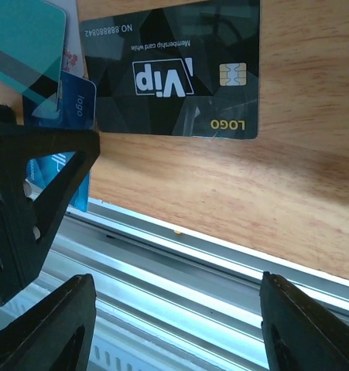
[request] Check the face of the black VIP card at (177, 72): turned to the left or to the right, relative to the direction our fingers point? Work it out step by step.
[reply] Normal (right, down, forward): x=-0.45, y=0.40, z=-0.80
Fingers: x=0.01, y=-0.44, z=0.90
Result: left
